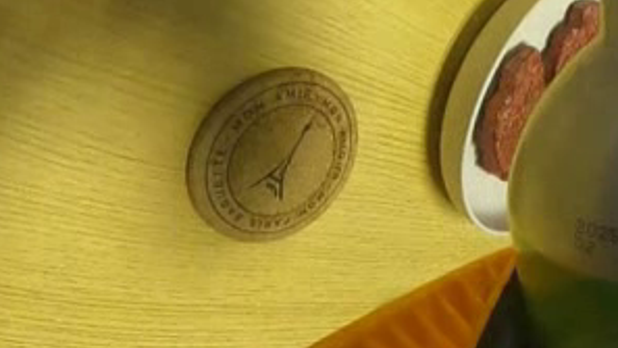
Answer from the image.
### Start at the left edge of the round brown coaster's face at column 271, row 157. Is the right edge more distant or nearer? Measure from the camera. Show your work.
Normal (right, down, forward): [0.60, 0.44, -0.67]
Result: More distant.

